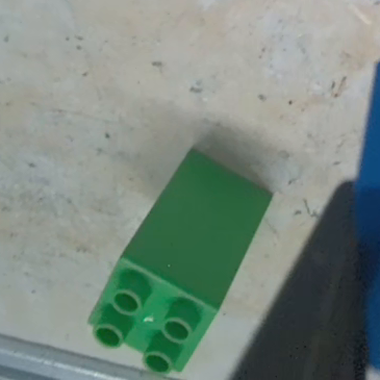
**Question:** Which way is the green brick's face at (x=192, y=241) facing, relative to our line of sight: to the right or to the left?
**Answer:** right

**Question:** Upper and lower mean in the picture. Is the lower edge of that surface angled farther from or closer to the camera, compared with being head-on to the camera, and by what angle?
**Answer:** 28° closer

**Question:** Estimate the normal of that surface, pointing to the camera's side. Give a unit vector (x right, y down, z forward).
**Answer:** x=0.20, y=-0.50, z=-0.84

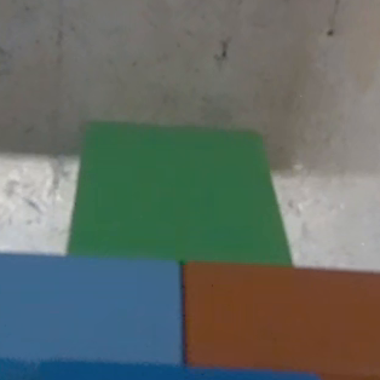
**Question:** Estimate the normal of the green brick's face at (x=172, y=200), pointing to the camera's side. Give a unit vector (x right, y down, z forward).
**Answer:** x=0.07, y=-0.83, z=-0.56

